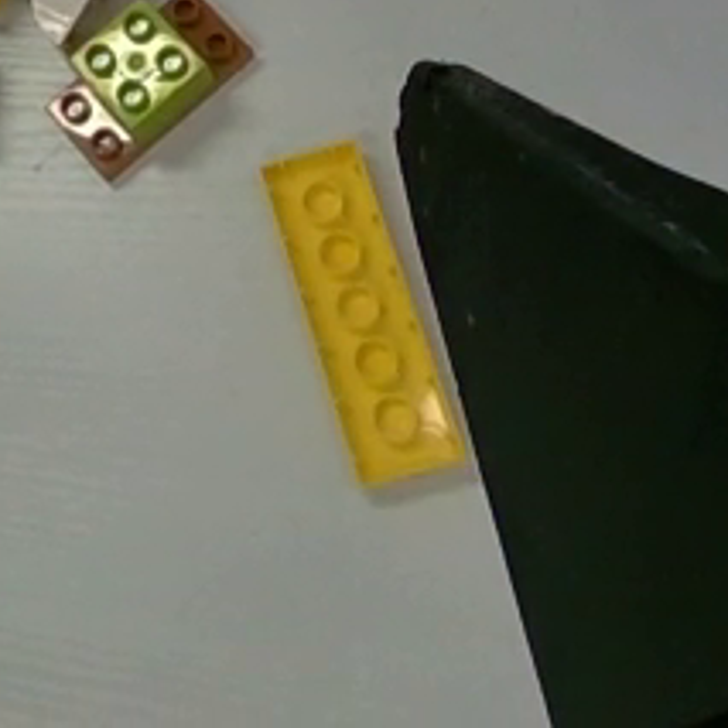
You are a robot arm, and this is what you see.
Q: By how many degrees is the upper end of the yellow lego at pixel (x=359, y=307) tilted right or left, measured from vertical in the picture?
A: left by 19°
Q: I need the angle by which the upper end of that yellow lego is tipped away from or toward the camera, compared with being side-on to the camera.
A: away from the camera by 7°
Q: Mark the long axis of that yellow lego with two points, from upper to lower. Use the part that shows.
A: (x=305, y=153) and (x=417, y=474)
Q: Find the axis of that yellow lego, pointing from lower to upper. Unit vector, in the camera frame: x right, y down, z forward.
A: (-0.30, -0.95, 0.09)
